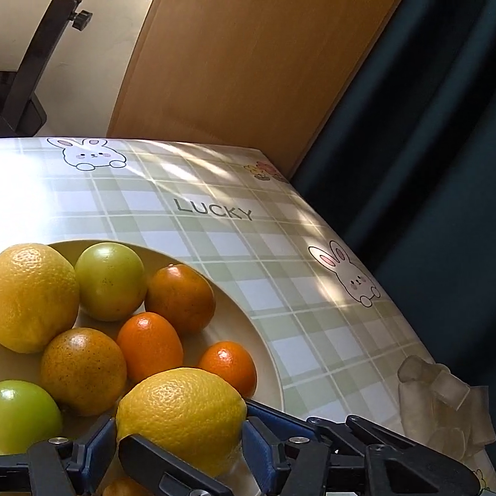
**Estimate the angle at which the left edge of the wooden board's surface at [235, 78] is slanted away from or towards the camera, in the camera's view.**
towards the camera by 3°

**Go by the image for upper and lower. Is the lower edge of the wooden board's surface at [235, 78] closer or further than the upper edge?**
further

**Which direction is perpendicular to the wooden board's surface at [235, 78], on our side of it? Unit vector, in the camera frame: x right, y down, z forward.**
[0.05, 0.63, -0.78]

